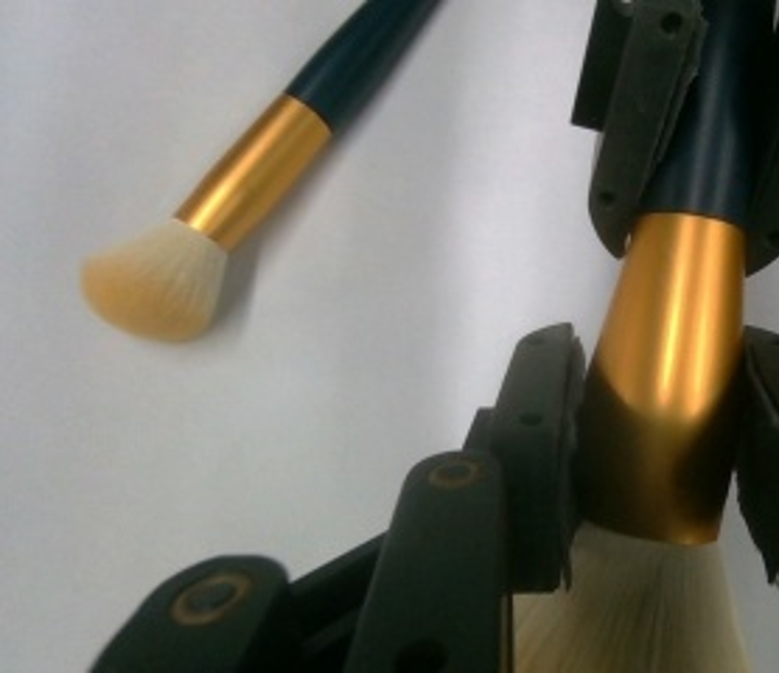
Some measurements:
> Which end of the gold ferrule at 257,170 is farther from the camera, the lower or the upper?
Upper.
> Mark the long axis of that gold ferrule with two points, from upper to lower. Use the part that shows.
310,108 and 202,234
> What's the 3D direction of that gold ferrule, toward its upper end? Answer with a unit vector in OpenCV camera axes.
[0.54, -0.83, 0.13]
